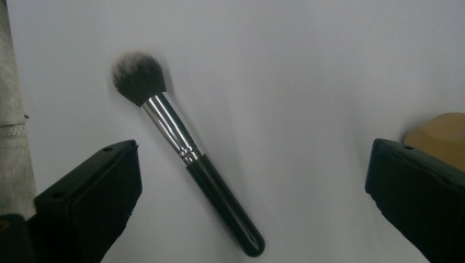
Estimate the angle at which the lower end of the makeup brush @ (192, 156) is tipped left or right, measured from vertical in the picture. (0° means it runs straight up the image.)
34 degrees right
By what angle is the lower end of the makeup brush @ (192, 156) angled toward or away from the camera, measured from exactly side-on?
0 degrees
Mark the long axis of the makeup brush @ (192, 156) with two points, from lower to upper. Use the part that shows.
(259, 255) and (124, 55)
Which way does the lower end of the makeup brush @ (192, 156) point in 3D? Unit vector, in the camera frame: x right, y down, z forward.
x=0.56, y=0.83, z=0.01
